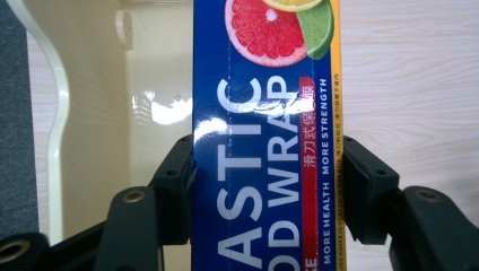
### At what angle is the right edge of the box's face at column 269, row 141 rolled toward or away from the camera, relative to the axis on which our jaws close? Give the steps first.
Normal (right, down, forward): (0.01, -0.09, -1.00)
Line between the fingertips: (1.00, 0.00, 0.00)
Result: 1 degree away

